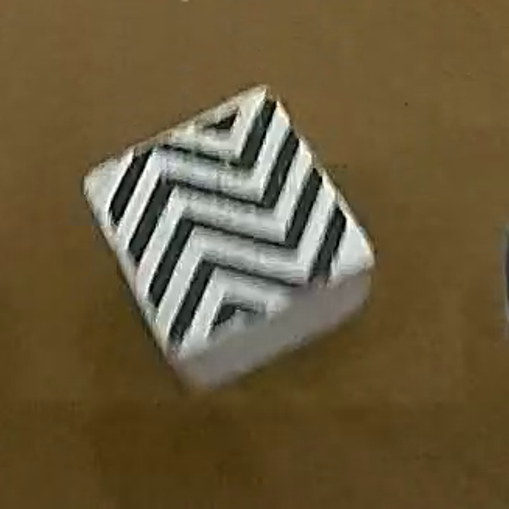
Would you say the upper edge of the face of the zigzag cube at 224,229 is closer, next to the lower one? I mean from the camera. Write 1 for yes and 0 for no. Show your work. Normal (right, down, forward): (-0.02, -0.30, -0.95)
Result: 0
